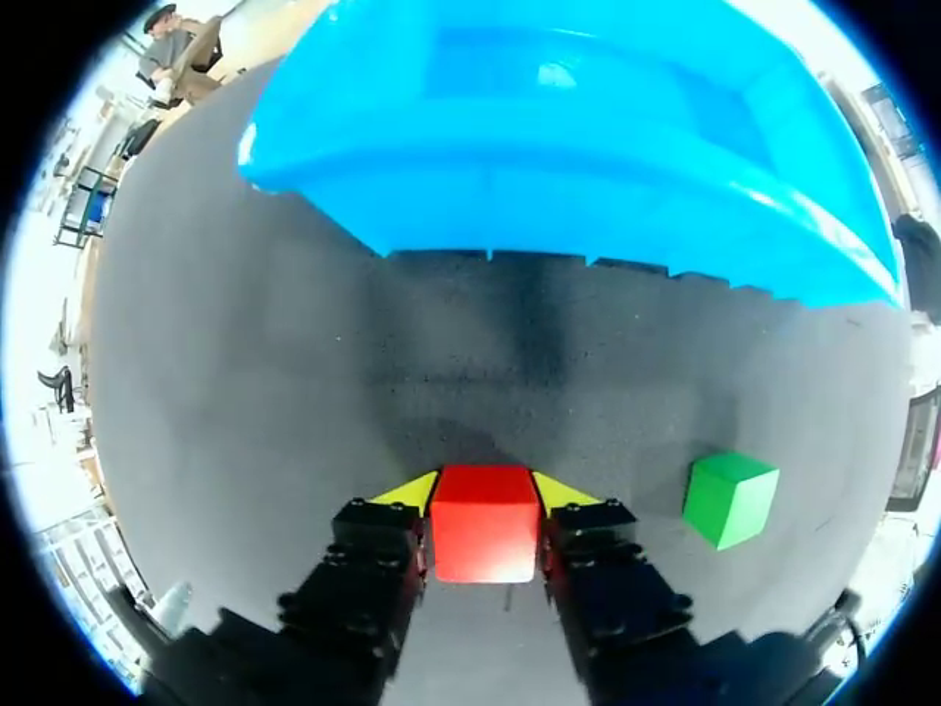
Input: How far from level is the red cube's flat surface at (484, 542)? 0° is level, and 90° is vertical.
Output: 4°
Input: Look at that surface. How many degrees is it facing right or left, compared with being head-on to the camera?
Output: 1° left
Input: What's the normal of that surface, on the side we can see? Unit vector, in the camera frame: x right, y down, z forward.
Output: (-0.07, -0.08, -0.99)
